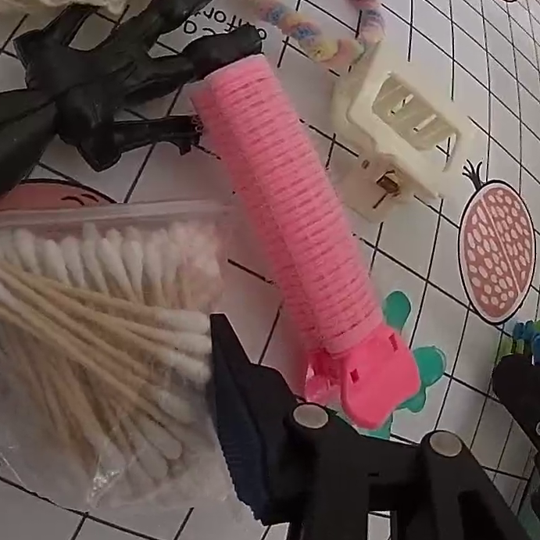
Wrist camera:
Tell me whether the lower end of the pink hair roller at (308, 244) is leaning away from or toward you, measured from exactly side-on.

Away

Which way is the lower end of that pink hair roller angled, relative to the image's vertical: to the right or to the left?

Right

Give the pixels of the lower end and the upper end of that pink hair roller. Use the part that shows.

(374, 427) and (222, 68)

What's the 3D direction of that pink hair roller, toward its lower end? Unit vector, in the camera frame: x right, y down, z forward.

(0.40, 0.89, 0.19)

